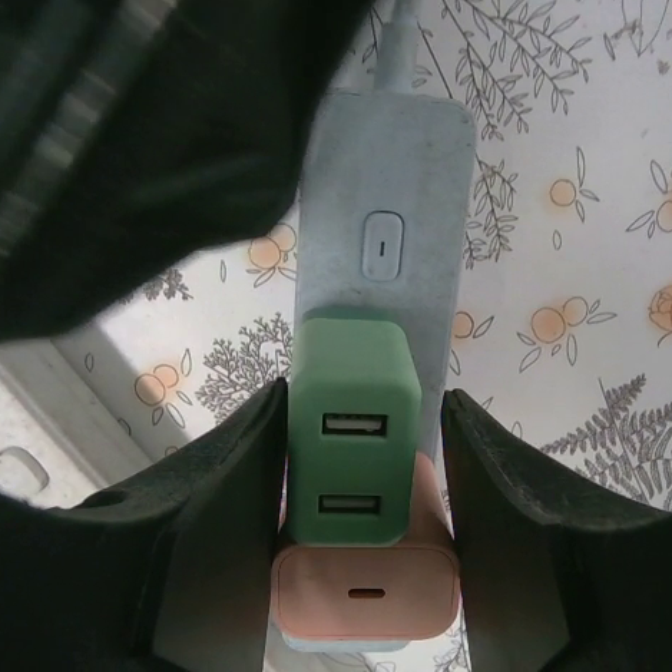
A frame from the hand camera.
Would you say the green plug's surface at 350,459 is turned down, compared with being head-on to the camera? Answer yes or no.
Yes
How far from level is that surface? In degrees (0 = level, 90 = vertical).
4 degrees
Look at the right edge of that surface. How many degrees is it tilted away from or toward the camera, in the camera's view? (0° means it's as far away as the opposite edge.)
3 degrees away from the camera
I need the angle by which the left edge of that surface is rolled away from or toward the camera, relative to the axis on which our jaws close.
6 degrees toward the camera
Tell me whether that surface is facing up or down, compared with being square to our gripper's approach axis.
Up
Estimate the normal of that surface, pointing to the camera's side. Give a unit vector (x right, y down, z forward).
[0.03, 0.26, -0.97]
